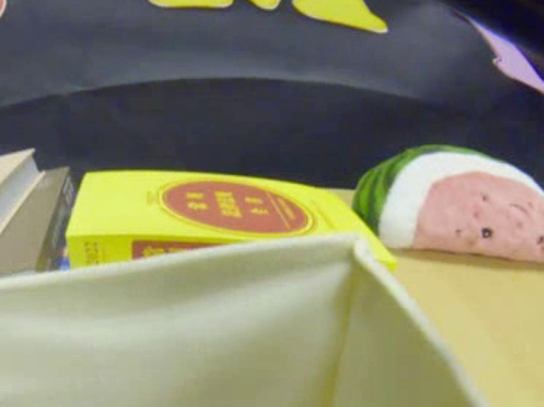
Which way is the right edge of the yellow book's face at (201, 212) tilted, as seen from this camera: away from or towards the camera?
away
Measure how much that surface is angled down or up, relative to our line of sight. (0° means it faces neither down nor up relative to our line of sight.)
65° up
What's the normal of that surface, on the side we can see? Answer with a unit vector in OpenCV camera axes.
(0.21, -0.90, -0.37)
